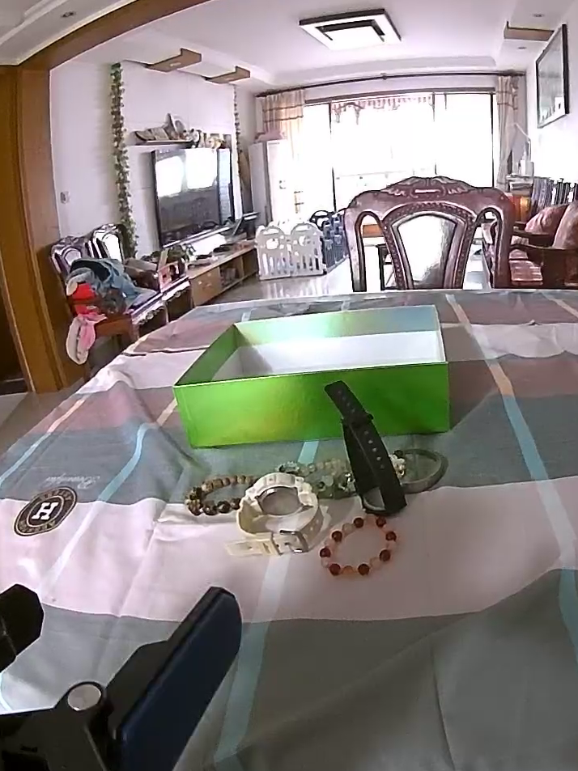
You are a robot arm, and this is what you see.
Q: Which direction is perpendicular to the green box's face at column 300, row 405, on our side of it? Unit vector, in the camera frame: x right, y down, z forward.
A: (-0.19, 0.43, -0.88)
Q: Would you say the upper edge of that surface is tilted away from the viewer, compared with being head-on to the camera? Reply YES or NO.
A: NO
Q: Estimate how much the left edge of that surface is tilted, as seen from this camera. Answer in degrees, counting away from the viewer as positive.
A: 11
